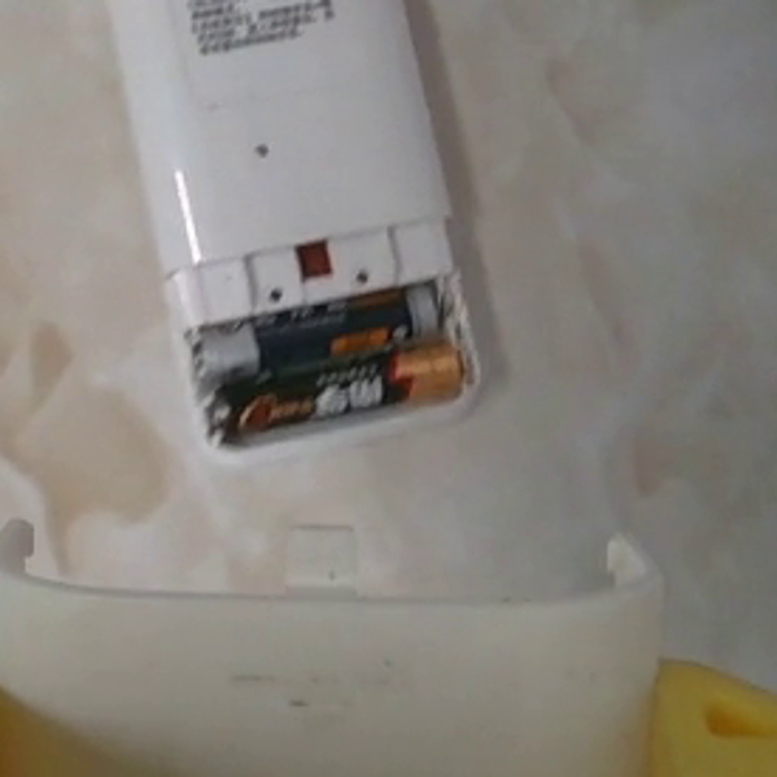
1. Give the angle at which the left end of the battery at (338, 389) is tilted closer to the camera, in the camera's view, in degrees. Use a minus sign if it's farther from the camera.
7
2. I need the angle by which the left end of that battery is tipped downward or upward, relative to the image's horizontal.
down by 11 degrees
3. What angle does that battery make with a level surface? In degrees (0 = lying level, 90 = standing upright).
2 degrees
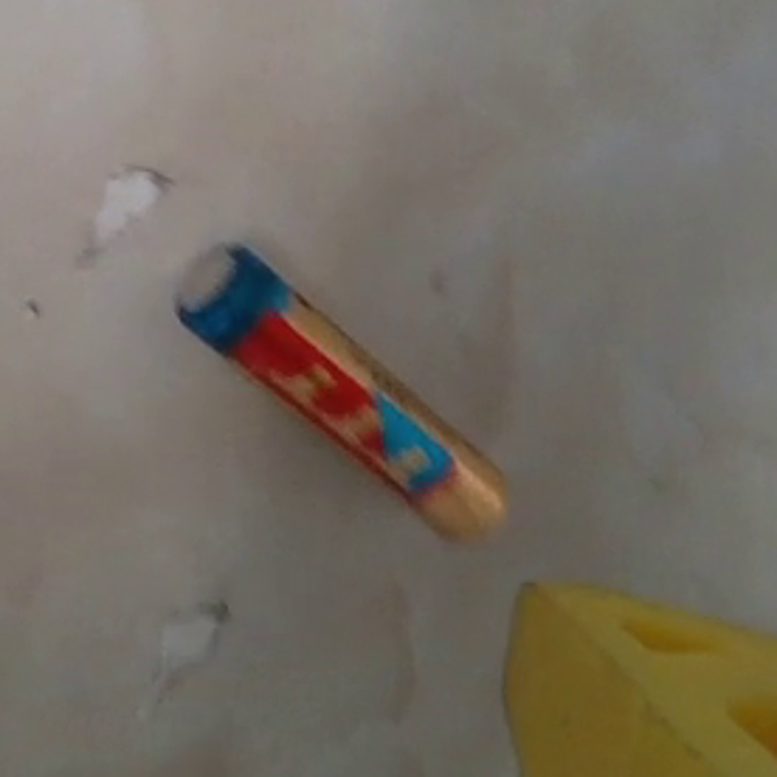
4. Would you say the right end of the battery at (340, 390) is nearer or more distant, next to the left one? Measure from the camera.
more distant
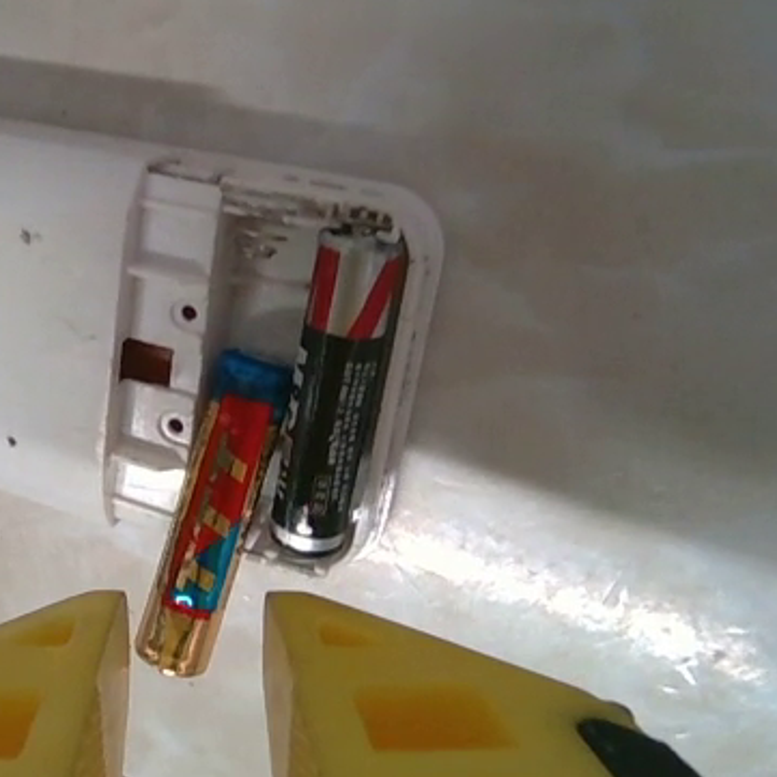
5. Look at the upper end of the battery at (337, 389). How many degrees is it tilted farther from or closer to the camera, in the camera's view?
closer by 21 degrees
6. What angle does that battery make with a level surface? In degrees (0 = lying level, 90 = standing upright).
1 degree
